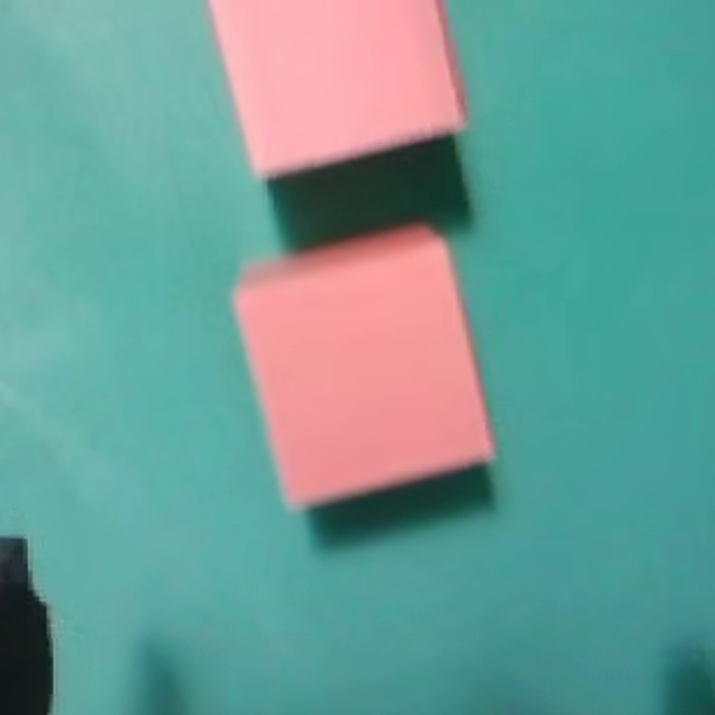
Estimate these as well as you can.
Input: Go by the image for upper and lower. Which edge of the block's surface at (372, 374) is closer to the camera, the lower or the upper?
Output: Upper
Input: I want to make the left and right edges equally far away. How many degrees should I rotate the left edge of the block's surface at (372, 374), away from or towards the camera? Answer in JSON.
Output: {"turn": "away", "degrees": 3}
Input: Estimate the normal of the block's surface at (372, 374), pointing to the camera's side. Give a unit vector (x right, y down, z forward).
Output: [0.05, 0.19, -0.98]
